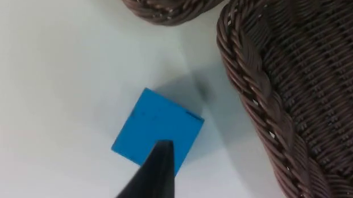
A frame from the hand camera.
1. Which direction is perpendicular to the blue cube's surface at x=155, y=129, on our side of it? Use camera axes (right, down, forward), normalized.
x=-0.01, y=-0.05, z=-1.00
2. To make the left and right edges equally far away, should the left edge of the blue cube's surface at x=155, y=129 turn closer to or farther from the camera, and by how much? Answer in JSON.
{"turn": "closer", "degrees": 4}
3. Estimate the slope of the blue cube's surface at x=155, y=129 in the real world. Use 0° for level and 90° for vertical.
0 deg
